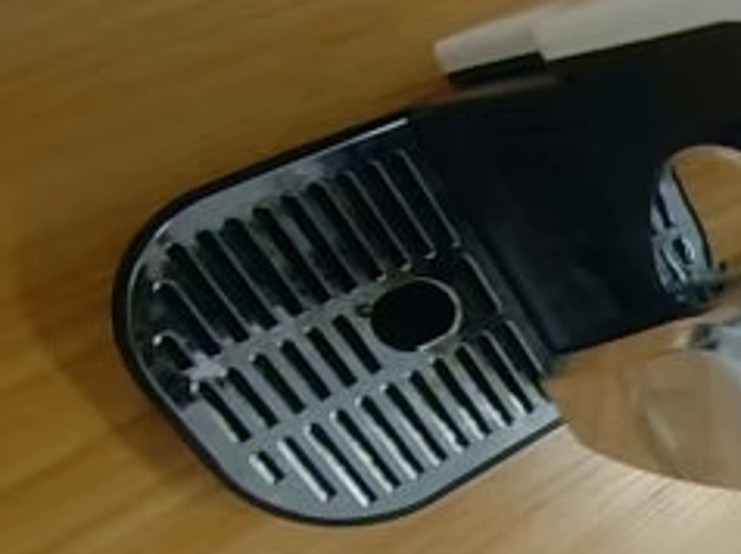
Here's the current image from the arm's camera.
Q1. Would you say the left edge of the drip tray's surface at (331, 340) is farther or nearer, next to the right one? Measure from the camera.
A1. Nearer.

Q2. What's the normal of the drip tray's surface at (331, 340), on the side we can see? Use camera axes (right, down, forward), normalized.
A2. [0.24, 0.08, -0.97]

